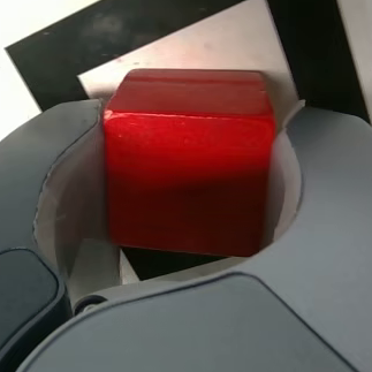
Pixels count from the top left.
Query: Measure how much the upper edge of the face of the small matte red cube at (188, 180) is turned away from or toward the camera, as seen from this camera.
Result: toward by 27°
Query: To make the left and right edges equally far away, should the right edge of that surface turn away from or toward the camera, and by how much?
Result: turn it away from the camera by 2°
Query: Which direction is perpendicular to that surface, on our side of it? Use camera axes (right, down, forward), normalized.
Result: x=-0.04, y=0.46, z=-0.89
